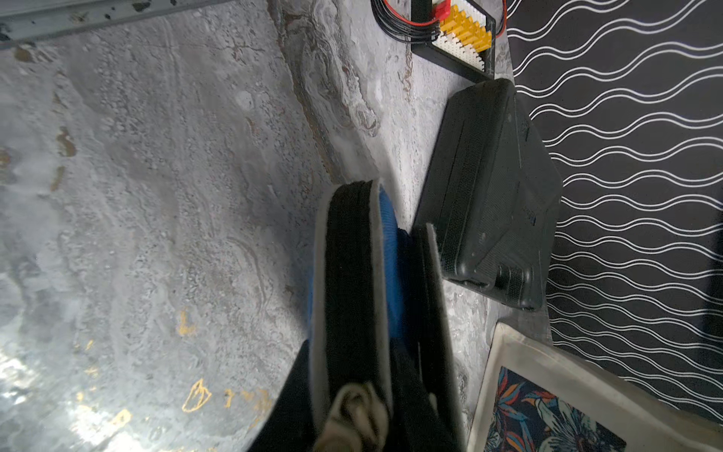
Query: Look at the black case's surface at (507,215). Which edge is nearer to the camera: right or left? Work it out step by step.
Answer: Normal (right, down, forward): x=0.61, y=0.07, z=-0.79
Result: Left
